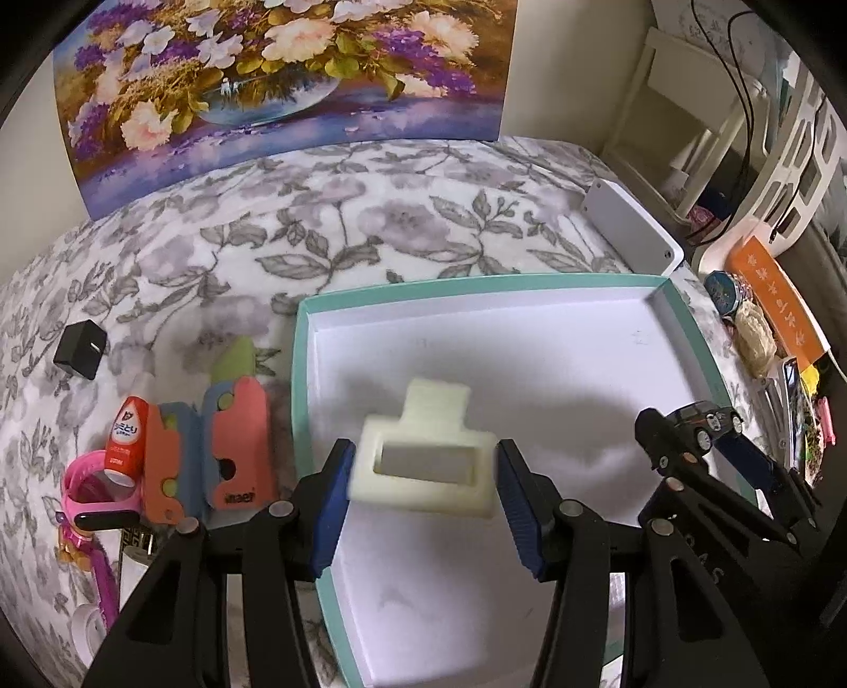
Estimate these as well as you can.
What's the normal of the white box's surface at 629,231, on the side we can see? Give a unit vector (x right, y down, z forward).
x=-0.90, y=0.23, z=-0.37

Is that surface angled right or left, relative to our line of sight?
Left

